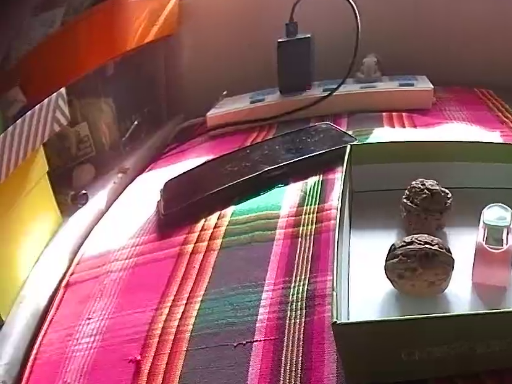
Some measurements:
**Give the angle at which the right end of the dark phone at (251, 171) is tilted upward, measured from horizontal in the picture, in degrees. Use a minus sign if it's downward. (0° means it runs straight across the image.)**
23

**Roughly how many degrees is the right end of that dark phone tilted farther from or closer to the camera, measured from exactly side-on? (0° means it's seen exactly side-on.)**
Farther by 12°.

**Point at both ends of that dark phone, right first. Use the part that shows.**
(354, 134) and (154, 220)

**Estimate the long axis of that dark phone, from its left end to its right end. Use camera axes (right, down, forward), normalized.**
[0.92, -0.35, 0.20]

